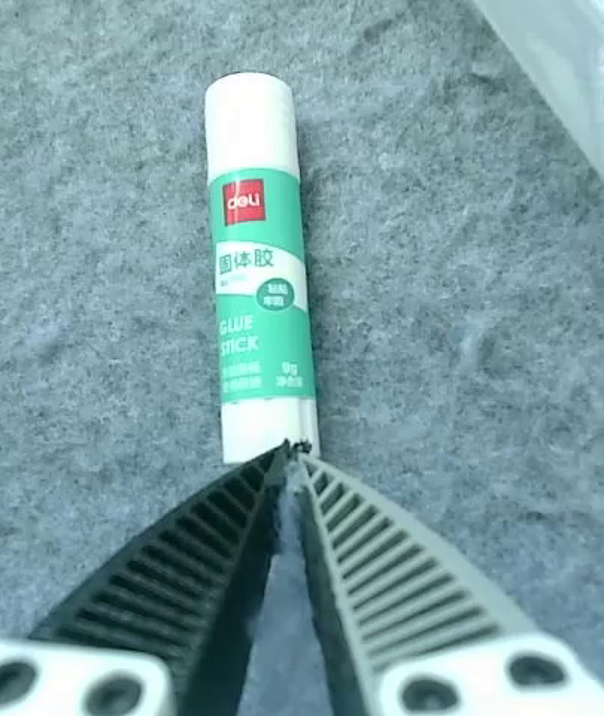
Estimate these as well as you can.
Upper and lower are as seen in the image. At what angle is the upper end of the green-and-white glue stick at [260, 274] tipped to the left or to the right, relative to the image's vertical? left by 4 degrees
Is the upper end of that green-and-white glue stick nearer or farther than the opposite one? farther
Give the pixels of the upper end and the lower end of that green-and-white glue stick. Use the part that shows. [245, 74] and [273, 460]
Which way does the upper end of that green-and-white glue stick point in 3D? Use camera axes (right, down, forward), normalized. [-0.08, -0.98, 0.18]
